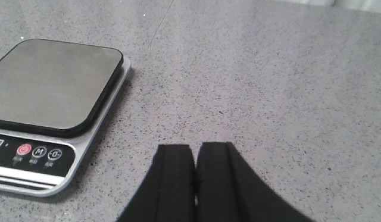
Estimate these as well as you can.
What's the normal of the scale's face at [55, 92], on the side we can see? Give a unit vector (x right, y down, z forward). [0.06, -0.70, -0.71]
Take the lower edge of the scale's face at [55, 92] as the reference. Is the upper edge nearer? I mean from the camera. no
